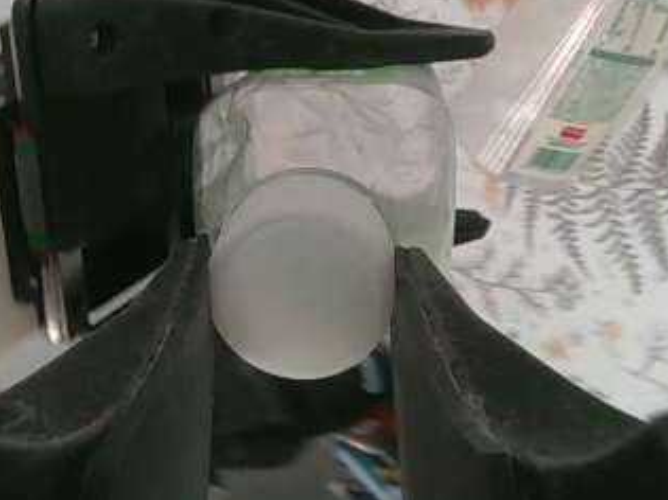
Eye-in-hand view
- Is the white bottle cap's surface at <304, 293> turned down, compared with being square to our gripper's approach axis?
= no
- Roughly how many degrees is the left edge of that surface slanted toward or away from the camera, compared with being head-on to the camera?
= 4 degrees toward the camera
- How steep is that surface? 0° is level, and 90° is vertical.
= 65 degrees
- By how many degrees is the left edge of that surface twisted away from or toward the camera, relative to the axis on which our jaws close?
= 5 degrees toward the camera
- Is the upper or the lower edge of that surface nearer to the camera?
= the upper edge
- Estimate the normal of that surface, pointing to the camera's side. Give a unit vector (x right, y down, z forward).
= [0.09, 0.40, -0.91]
